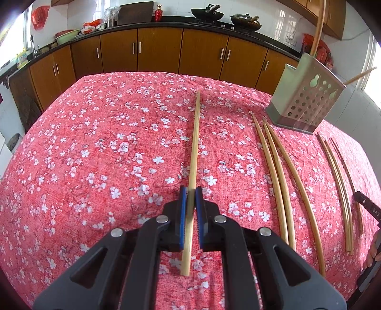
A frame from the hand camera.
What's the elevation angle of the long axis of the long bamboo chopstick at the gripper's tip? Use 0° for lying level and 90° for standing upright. 1 degree
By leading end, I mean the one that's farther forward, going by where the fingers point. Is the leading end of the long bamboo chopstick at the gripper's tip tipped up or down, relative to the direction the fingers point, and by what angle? up by 35 degrees
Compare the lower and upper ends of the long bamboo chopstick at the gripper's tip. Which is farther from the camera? upper
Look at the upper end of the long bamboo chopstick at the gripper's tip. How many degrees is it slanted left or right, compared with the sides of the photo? right by 4 degrees
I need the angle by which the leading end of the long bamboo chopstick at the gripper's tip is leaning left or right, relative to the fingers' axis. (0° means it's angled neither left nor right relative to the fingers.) right by 5 degrees
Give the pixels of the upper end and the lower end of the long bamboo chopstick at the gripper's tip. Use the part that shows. (198, 90) and (184, 275)
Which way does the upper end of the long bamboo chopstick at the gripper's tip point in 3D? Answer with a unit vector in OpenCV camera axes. (0.07, -0.77, 0.63)
